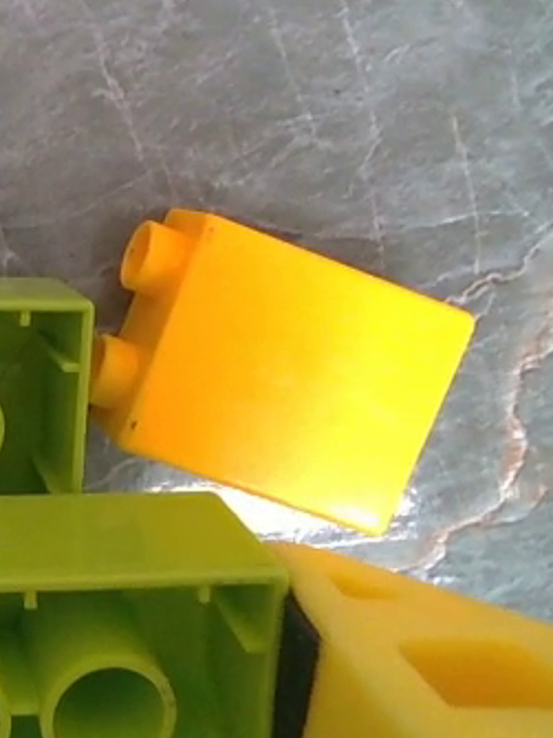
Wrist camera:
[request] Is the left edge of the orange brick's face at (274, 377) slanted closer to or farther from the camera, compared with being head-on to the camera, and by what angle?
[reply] 26° closer
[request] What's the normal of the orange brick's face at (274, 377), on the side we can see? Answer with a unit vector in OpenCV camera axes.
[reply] (0.43, 0.23, -0.87)
